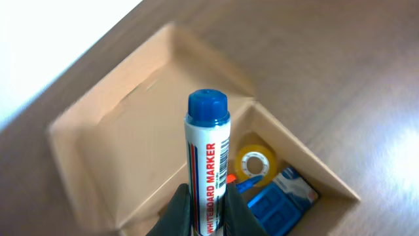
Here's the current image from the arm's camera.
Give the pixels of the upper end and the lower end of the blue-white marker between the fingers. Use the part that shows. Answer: (x=208, y=89) and (x=206, y=235)
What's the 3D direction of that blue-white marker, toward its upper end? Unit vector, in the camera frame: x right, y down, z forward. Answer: (0.01, -0.90, -0.43)
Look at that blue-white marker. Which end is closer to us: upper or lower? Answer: Upper
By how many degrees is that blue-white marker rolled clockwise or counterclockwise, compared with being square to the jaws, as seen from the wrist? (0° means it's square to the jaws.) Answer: 0 degrees
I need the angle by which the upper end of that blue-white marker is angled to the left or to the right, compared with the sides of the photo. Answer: 1 degree right
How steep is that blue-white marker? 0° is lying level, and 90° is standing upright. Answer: 41 degrees
